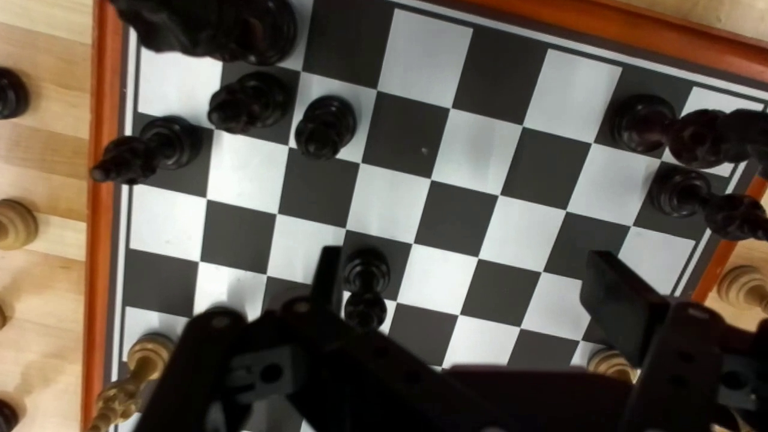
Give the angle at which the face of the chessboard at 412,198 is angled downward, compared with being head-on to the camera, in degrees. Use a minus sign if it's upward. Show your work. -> Normal (right, down, forward): (0.00, 0.32, -0.95)
Result: 17
